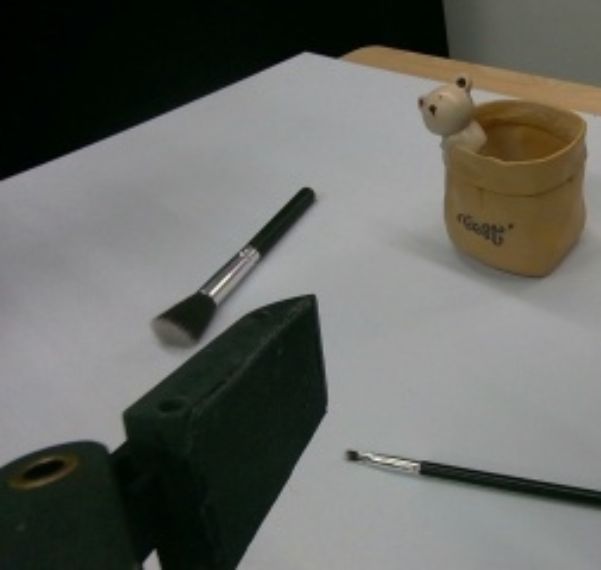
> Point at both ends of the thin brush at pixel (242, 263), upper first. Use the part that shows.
(311, 190) and (165, 343)
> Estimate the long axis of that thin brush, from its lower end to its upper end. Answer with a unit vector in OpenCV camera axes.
(0.49, -0.66, 0.57)
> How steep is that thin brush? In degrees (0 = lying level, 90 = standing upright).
2°
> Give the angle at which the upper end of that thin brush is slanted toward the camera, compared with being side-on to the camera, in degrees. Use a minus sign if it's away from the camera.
-34
